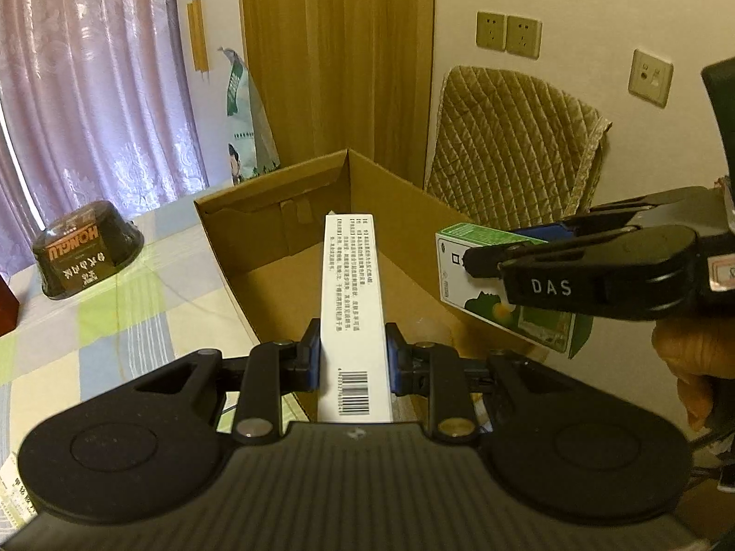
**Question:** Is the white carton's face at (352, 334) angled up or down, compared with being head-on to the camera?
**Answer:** Up.

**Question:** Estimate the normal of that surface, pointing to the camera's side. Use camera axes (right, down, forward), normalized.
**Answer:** (0.02, -0.67, -0.74)

